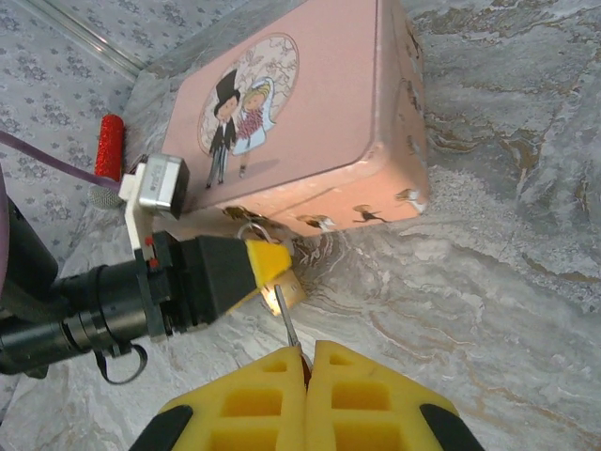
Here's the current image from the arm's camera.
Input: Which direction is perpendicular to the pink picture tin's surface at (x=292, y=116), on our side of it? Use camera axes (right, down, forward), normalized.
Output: (-0.61, -0.34, -0.72)
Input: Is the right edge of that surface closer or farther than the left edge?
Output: closer
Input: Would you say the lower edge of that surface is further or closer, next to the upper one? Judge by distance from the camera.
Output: closer
